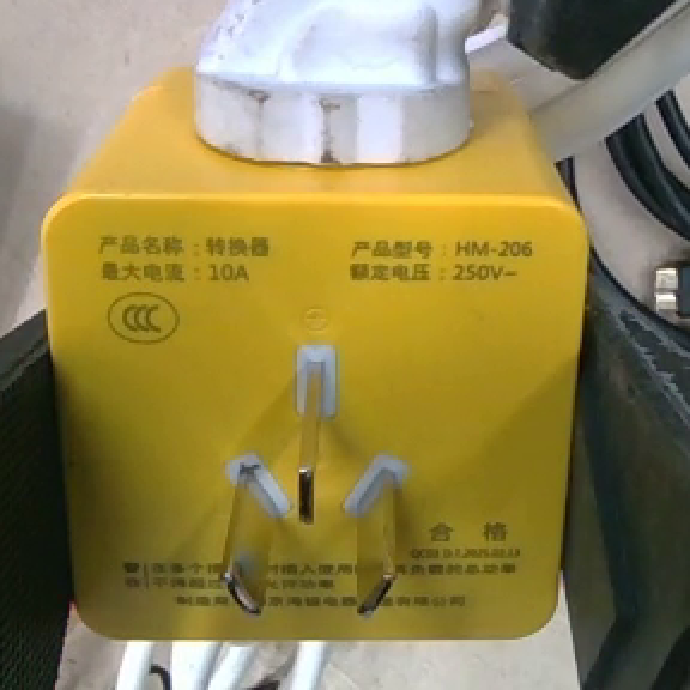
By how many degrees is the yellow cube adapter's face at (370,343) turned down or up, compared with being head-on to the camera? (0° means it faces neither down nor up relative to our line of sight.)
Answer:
28° down
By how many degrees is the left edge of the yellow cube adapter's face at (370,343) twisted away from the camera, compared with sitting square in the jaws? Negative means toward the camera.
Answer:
-2
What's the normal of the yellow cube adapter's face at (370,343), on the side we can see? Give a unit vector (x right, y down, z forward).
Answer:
(-0.01, 0.48, -0.88)
